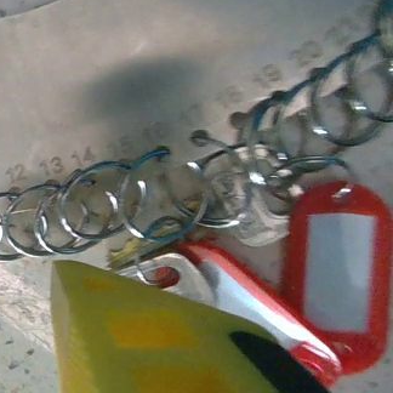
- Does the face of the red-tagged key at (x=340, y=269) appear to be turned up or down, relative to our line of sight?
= down
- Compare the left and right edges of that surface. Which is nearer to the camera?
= left
